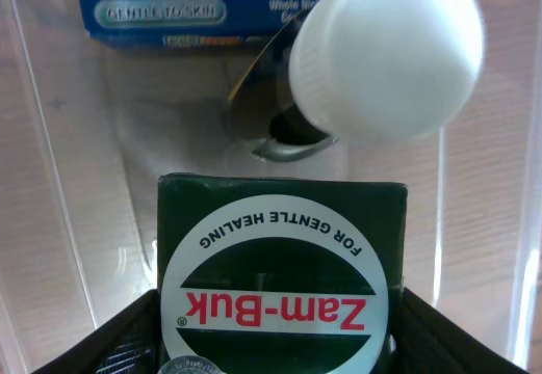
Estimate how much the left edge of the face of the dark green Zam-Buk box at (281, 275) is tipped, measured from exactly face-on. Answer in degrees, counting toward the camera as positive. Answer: 2
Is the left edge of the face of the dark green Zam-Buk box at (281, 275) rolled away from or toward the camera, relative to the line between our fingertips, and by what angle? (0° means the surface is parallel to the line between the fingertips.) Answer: 0 degrees
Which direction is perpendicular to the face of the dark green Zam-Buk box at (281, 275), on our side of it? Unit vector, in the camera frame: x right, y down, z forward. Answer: x=0.01, y=-0.02, z=-1.00
